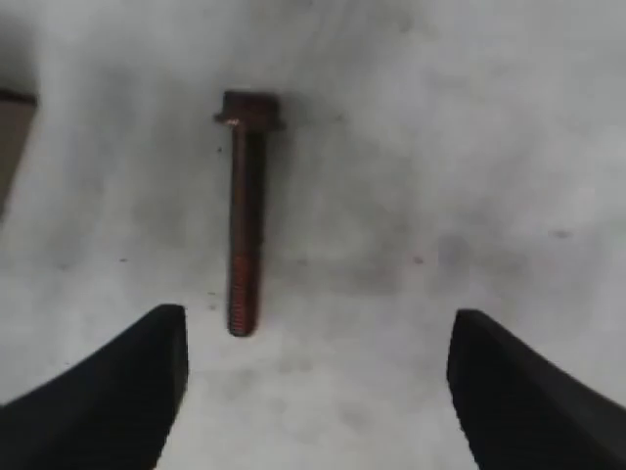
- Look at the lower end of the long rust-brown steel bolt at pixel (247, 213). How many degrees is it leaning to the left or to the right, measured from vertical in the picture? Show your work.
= Ends: lower (240, 336); upper (253, 91)
Result: Left by 3°
